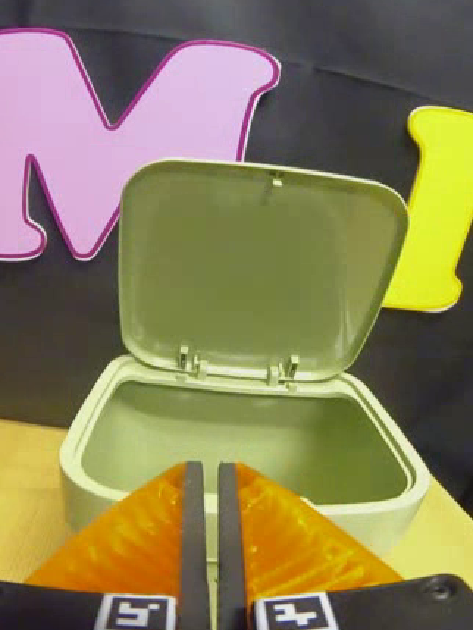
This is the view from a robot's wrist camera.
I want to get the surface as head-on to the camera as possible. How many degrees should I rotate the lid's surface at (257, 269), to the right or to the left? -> Turn it 2 degrees left
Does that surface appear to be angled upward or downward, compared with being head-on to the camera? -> Down
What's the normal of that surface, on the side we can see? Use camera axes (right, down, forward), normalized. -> [-0.01, 0.57, -0.82]
